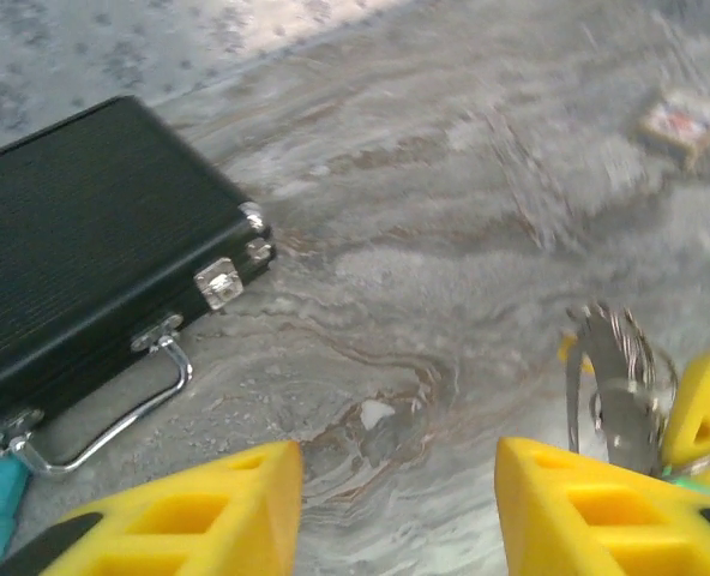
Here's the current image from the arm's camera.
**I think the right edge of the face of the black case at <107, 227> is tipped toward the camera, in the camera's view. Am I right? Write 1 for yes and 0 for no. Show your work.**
Normal (right, down, forward): (-0.08, -0.55, -0.83)
Result: 1

